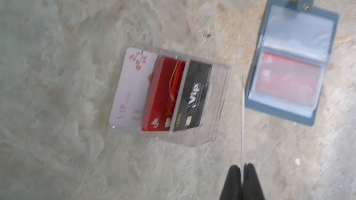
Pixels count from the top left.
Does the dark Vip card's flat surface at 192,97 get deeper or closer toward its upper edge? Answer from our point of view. closer
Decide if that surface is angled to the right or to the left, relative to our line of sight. to the right
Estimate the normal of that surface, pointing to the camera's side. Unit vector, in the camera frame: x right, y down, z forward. (0.72, 0.28, -0.63)
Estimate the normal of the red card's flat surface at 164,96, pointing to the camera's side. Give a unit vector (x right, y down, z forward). (0.49, 0.27, -0.83)
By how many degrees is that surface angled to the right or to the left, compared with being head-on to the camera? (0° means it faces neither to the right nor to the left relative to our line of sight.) 27 degrees to the right
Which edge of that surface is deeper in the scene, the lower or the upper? the lower edge
